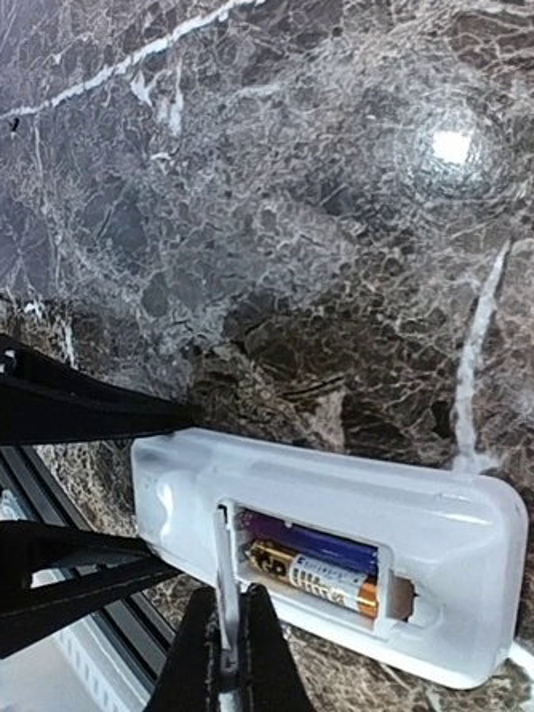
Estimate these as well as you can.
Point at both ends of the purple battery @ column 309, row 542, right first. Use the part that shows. column 379, row 563 and column 239, row 518
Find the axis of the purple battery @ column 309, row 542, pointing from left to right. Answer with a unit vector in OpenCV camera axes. (0.76, 0.07, -0.65)
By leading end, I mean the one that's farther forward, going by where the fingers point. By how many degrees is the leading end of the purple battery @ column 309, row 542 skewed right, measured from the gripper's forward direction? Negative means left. -48
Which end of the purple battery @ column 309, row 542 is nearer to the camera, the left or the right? Right
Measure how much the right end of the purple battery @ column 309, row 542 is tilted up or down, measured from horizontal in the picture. Down by 18°
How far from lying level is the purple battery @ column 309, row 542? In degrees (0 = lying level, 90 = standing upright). 4°
